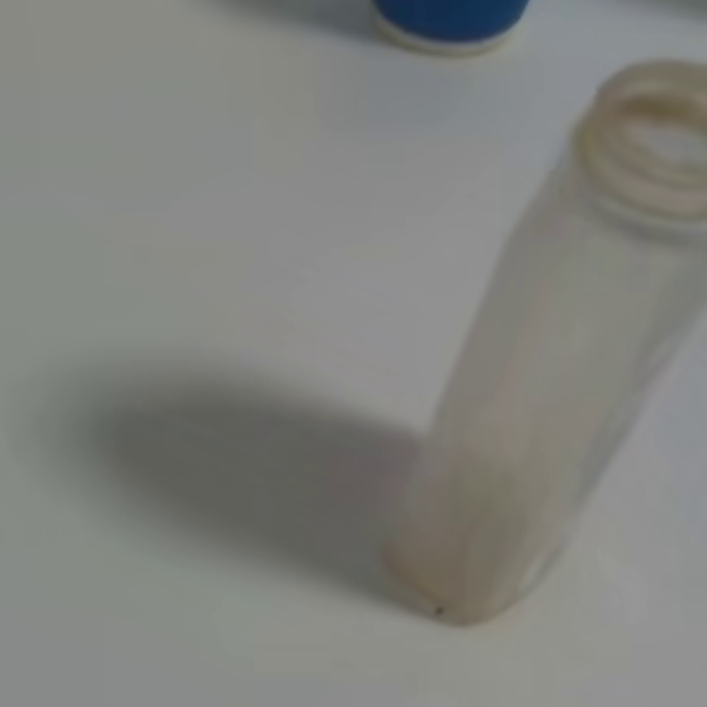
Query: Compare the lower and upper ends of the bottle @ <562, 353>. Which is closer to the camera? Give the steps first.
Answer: Ends: lower <442, 618>; upper <691, 63>
Axis, upper to lower (right, down, forward): (-0.17, 0.67, 0.72)
Result: upper
